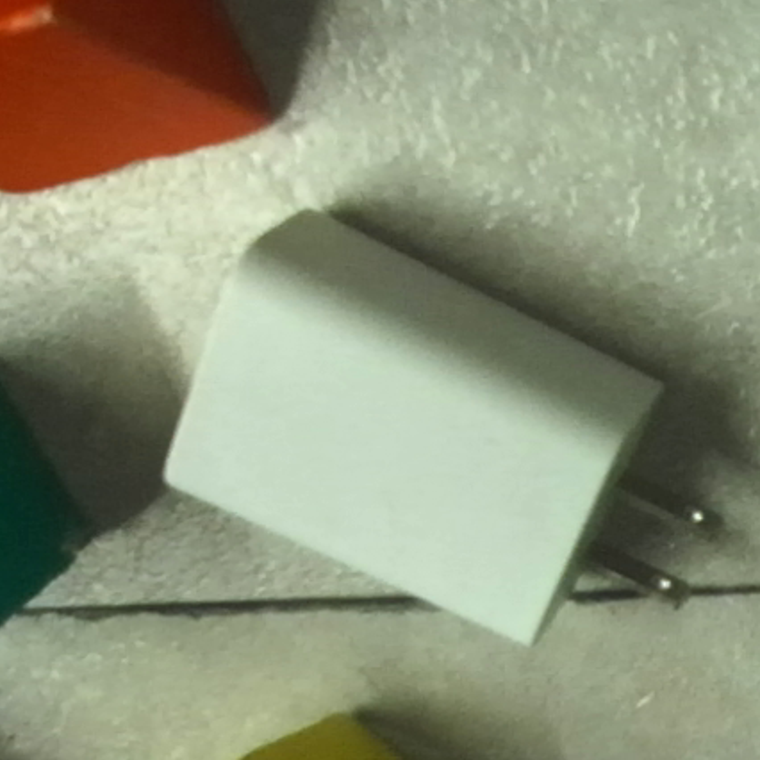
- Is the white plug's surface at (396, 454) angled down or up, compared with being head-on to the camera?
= down
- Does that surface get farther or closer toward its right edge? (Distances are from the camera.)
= closer
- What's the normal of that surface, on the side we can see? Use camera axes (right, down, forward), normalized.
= [-0.37, 0.36, -0.86]
